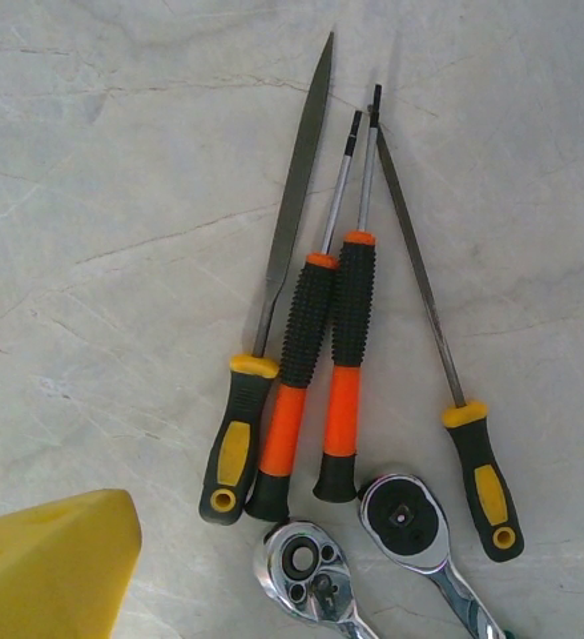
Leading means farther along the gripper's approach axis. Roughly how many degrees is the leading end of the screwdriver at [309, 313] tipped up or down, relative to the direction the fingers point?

63° up.

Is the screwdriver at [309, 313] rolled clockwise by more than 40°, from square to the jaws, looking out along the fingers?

No.

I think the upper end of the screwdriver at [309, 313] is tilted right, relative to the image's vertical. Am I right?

Yes.

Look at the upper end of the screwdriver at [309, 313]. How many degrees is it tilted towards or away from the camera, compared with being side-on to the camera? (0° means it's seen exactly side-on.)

1° towards the camera.

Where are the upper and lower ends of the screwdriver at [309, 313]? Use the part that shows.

[357, 110] and [262, 519]

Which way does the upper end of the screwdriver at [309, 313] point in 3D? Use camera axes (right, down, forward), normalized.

x=0.22, y=-0.97, z=-0.03

